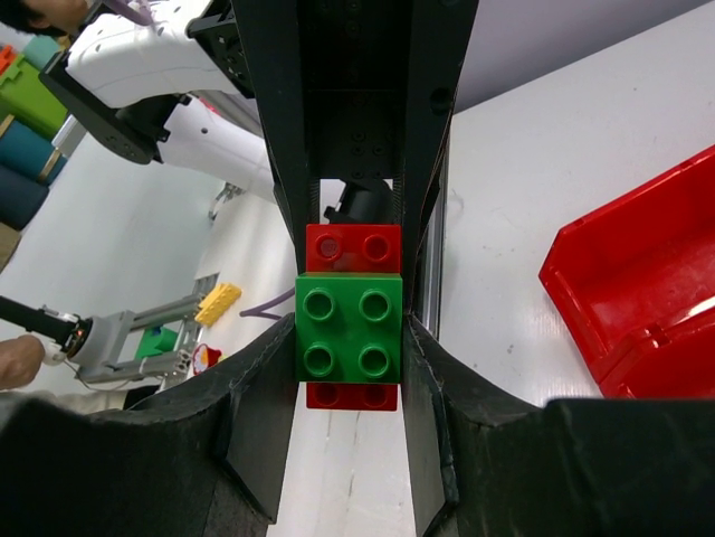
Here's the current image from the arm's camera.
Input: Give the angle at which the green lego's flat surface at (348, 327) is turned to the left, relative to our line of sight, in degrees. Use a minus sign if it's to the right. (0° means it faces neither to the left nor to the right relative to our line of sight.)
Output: 3
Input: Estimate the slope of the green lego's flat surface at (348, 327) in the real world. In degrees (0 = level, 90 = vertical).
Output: 49 degrees
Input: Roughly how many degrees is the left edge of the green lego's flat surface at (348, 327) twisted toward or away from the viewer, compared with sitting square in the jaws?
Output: 0 degrees
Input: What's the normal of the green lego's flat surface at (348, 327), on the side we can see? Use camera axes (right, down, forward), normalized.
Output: [-0.03, 0.00, -1.00]
